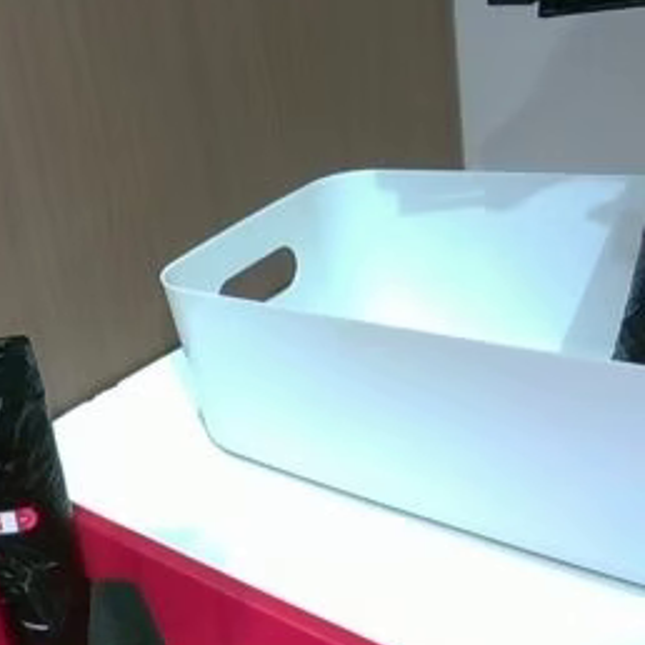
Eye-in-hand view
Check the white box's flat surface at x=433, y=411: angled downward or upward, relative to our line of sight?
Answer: downward
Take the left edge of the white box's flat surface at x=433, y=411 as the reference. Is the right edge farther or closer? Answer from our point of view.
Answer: closer
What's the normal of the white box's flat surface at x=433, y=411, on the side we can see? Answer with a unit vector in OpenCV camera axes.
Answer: (-0.58, 0.50, -0.65)
